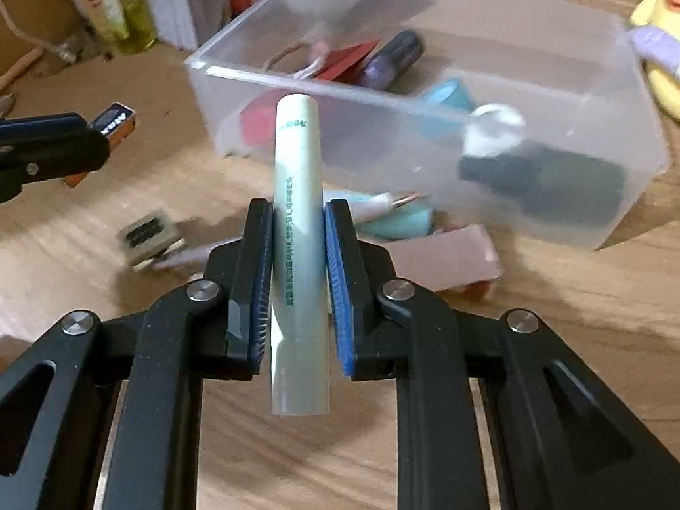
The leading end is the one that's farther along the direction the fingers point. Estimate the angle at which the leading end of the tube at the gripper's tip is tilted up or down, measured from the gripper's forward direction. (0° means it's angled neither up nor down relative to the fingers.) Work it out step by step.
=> Ends: upper 300,94; lower 298,415
Axis, lower to upper (right, down, forward): (-0.03, -0.97, 0.22)
Fingers: (-0.11, -0.57, 0.82)
Result: Up by 42 degrees.
